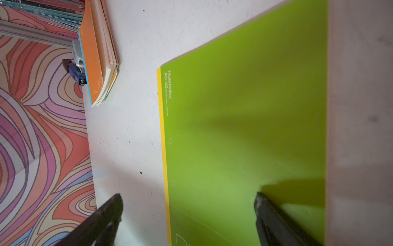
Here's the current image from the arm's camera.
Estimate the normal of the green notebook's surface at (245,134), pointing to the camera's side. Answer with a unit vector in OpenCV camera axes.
[-0.66, 0.10, -0.74]
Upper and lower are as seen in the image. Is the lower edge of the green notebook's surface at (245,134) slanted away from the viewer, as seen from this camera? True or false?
True
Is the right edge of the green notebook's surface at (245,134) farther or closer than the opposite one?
Closer
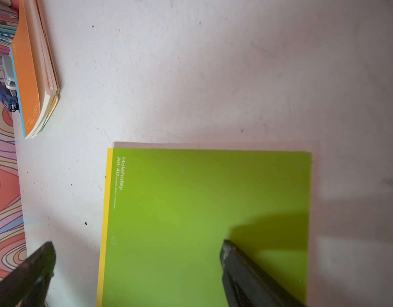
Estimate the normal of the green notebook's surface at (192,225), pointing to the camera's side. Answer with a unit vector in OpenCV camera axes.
[-0.38, 0.02, -0.93]
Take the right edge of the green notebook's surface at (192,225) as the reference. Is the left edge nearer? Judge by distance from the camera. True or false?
False
